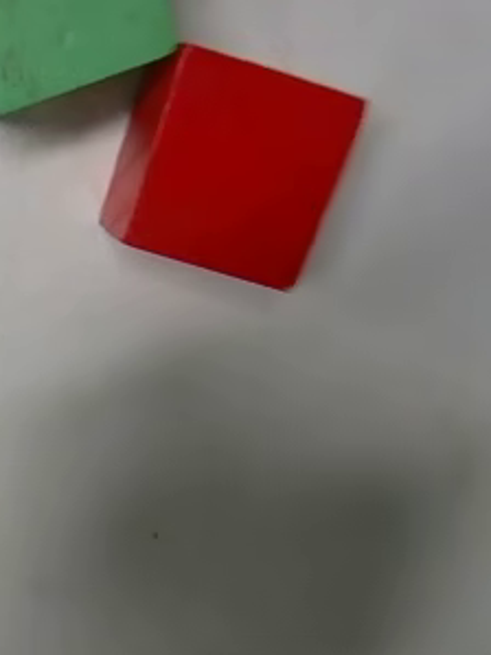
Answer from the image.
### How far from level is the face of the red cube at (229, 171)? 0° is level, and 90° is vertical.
1 degree

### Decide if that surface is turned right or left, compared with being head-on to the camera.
right

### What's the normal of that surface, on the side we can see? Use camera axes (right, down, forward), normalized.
[0.32, 0.23, -0.92]

